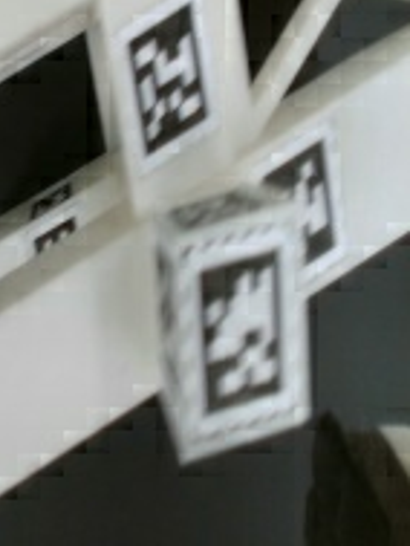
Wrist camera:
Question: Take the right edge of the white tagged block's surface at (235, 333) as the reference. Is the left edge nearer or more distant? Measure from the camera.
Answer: nearer

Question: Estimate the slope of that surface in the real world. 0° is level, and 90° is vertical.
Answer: 2°

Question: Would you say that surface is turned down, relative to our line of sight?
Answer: yes

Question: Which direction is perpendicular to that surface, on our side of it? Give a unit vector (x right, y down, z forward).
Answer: (0.30, 0.20, -0.93)

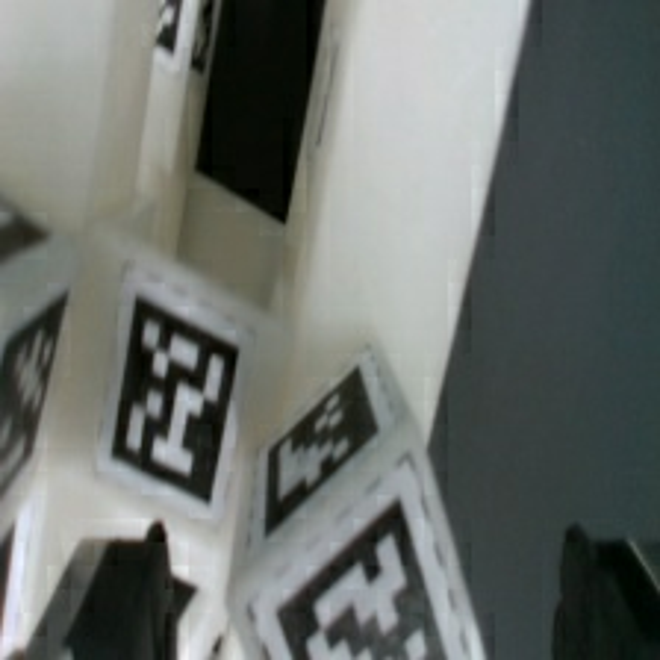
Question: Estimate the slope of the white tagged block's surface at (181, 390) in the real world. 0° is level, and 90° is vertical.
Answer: 4°

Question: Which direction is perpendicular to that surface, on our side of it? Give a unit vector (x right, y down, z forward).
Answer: (0.05, 0.25, -0.97)

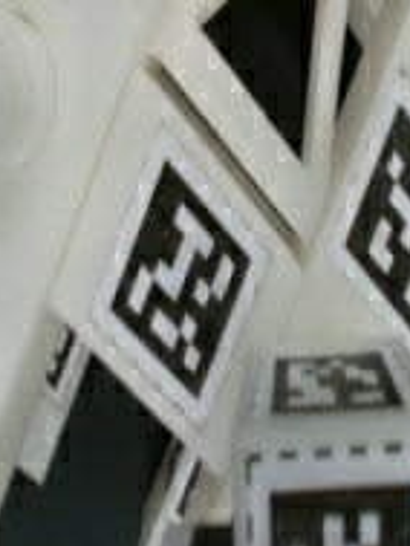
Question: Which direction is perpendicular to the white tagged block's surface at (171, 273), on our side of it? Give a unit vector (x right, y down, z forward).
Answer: (-0.03, 0.16, -0.99)

